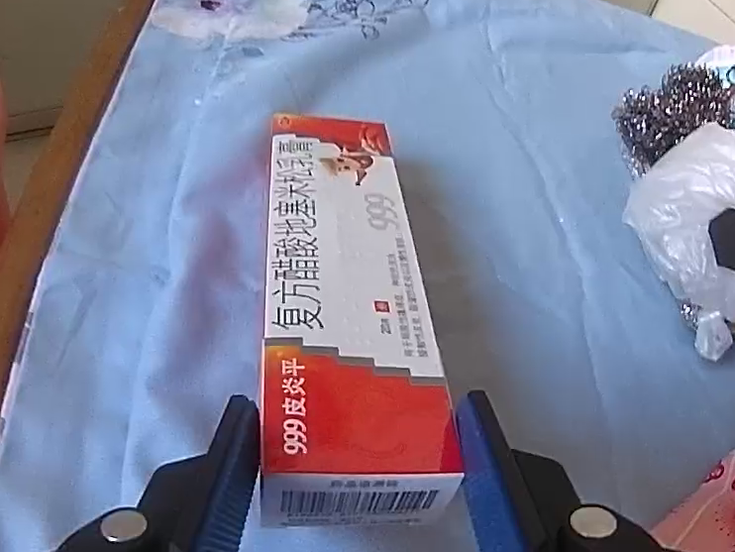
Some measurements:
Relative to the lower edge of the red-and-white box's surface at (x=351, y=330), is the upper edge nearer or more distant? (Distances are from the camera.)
more distant

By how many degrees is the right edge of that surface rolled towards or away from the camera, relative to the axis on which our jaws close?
9 degrees away

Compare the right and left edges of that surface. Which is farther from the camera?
right

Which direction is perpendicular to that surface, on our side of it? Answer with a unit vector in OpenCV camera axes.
(0.17, -0.71, -0.68)

